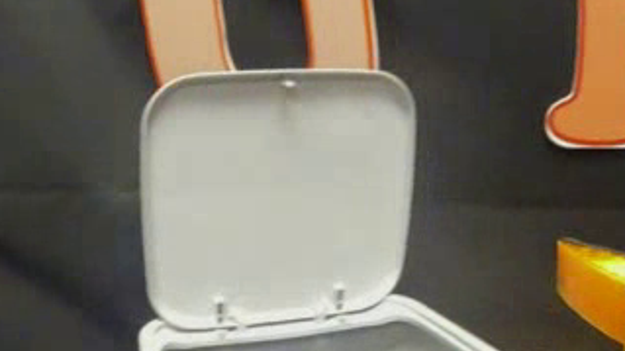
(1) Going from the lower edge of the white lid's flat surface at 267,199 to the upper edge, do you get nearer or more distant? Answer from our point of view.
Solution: nearer
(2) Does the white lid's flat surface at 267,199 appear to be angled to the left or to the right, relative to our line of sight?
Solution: right
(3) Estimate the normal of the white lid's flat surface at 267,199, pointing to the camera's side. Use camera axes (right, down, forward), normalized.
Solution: x=0.33, y=0.24, z=-0.92
